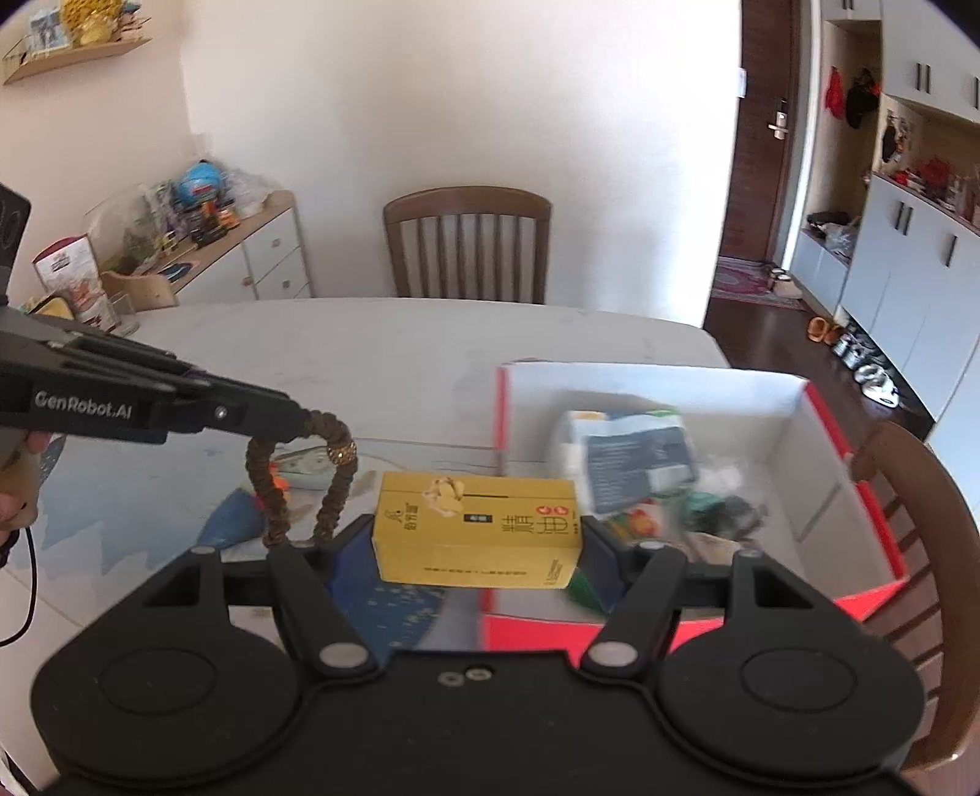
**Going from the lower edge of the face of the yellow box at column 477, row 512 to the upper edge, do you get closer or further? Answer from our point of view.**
further

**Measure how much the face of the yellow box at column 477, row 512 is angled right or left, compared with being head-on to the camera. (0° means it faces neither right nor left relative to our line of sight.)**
right by 3 degrees

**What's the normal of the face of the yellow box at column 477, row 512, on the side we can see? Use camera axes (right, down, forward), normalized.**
[0.07, -0.74, -0.67]

